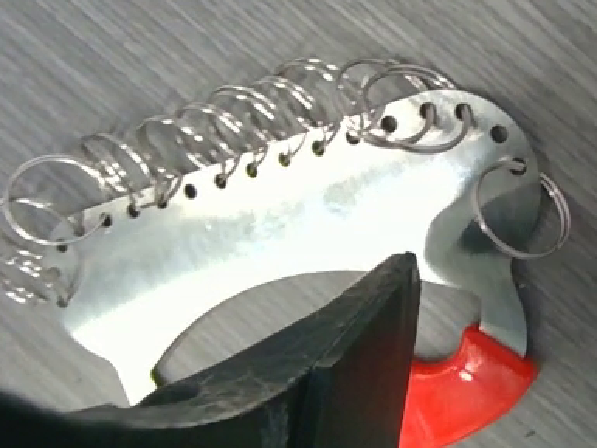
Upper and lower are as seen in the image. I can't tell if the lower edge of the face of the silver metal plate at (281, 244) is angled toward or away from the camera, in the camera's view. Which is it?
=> Away.
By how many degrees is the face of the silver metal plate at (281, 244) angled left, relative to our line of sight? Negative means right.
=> 34
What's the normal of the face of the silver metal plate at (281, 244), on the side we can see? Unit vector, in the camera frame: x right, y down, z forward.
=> x=-0.52, y=0.26, z=-0.81
